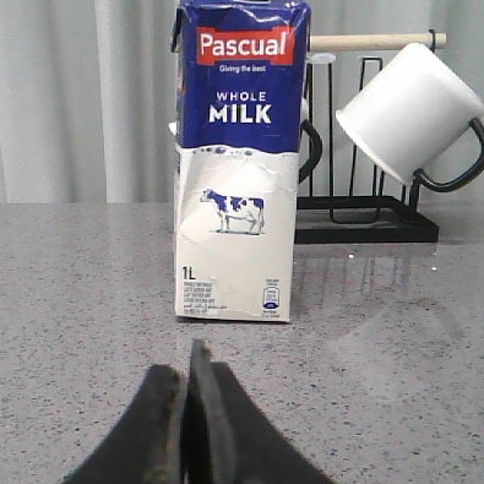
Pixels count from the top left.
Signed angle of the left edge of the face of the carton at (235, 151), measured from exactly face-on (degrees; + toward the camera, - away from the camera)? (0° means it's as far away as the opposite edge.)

-3

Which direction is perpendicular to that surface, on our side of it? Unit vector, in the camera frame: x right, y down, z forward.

x=-0.04, y=0.26, z=-0.96

